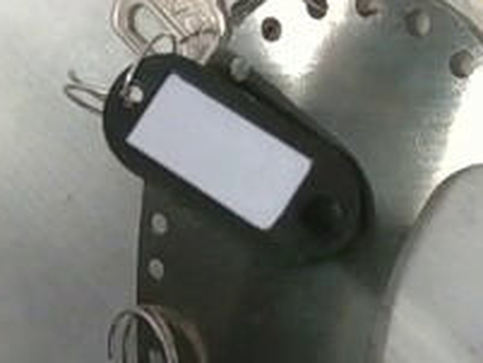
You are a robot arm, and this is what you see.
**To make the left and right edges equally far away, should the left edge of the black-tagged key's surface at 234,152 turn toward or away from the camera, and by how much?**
Turn it toward the camera by 9 degrees

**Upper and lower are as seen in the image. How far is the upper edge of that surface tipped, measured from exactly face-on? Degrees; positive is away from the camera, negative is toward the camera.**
6

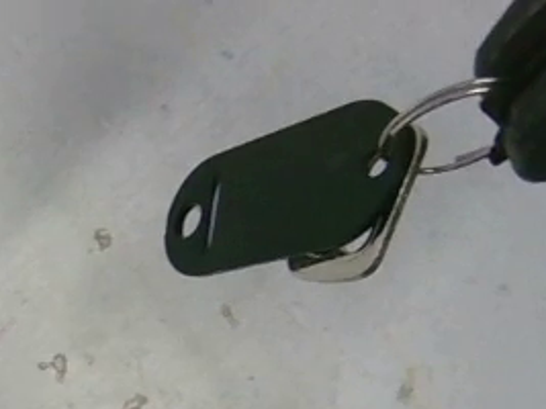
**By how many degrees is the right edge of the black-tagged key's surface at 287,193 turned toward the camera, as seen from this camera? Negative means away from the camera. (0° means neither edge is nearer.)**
38

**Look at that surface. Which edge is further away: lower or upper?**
Upper

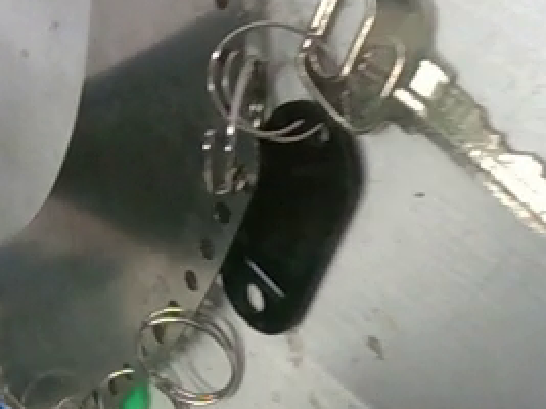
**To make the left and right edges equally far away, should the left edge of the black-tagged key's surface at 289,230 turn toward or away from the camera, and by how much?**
Turn it toward the camera by 45 degrees

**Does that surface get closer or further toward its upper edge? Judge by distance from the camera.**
Closer

